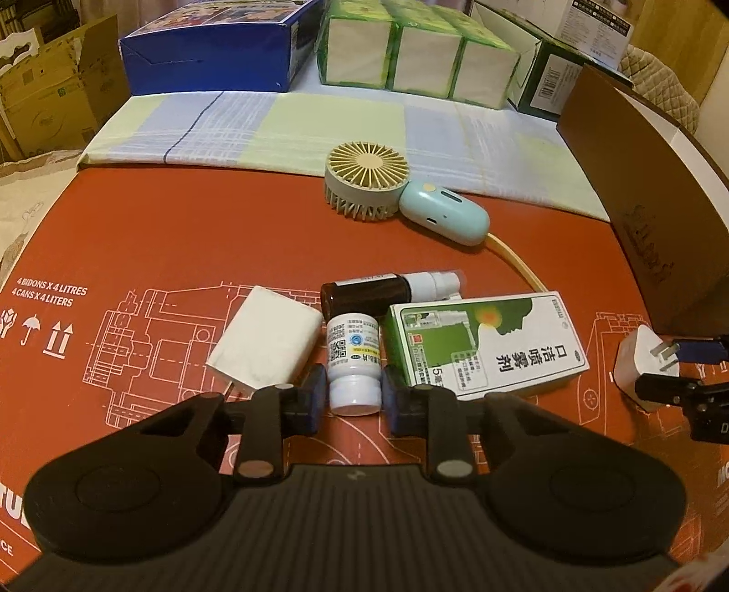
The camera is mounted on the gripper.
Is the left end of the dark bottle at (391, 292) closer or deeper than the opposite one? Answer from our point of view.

Closer.

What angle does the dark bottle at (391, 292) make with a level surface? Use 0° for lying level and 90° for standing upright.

6 deg.

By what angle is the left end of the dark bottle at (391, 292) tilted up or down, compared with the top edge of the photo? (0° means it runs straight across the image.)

Down by 9 deg.

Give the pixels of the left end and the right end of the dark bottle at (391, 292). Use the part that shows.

(320, 302) and (462, 281)

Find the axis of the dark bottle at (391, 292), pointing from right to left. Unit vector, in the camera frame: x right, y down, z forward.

(-0.92, 0.14, -0.36)

